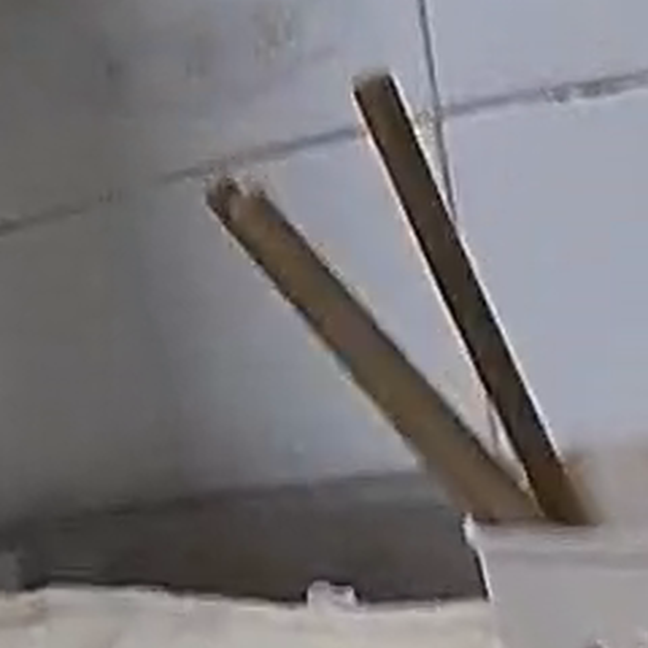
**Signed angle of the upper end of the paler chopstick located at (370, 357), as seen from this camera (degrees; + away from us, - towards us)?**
-14

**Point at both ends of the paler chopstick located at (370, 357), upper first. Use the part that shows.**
(220, 178) and (524, 537)

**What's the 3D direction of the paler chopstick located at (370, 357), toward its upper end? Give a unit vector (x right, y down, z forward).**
[-0.64, -0.74, -0.21]

